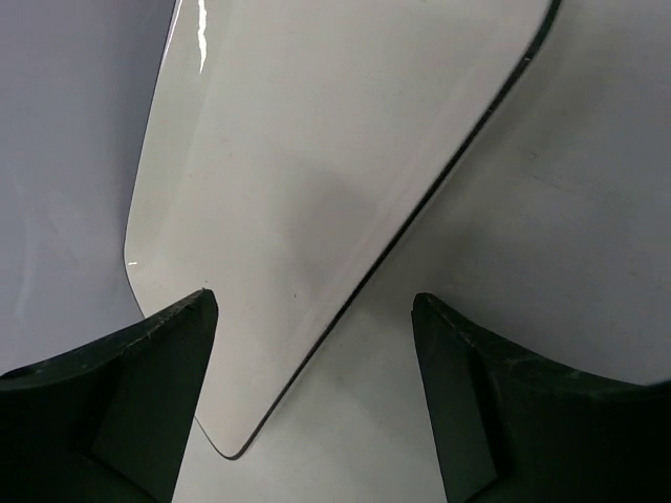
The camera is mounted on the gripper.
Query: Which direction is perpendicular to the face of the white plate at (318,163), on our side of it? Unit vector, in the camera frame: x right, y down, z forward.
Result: (-0.65, 0.16, -0.74)
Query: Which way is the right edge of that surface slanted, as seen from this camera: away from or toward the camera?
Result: Toward the camera
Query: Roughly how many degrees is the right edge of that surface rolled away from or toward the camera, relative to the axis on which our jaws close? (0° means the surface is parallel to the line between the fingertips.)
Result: Toward the camera by 41 degrees
